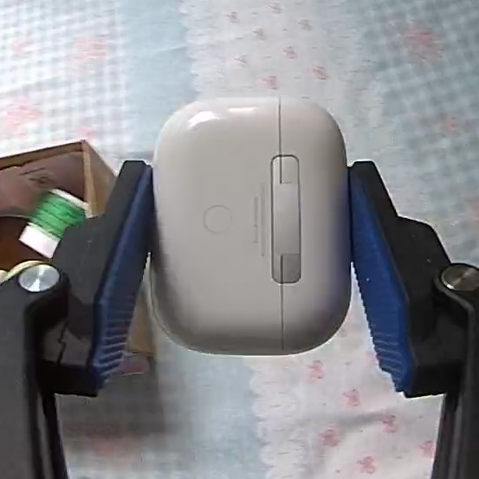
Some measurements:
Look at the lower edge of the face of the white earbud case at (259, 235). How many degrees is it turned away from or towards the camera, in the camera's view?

0°

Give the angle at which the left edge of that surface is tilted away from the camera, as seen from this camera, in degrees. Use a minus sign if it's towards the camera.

2

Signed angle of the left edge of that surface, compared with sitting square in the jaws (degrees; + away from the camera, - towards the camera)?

3

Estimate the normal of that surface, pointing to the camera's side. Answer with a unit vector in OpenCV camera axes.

(-0.06, 0.01, -1.00)

